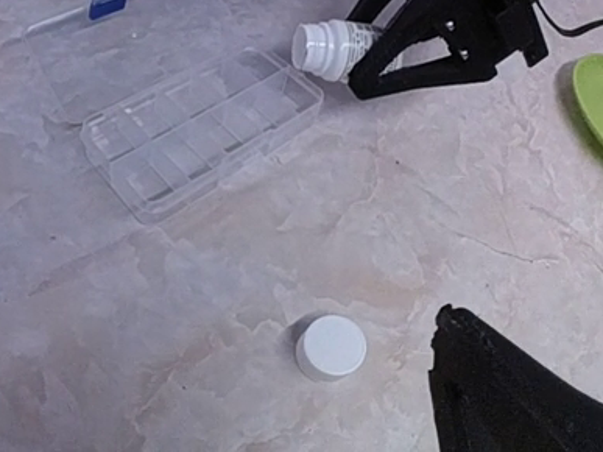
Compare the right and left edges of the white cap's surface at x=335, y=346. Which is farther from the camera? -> right
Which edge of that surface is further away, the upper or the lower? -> upper
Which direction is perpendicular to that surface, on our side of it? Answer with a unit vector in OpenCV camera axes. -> x=0.24, y=-0.51, z=-0.83
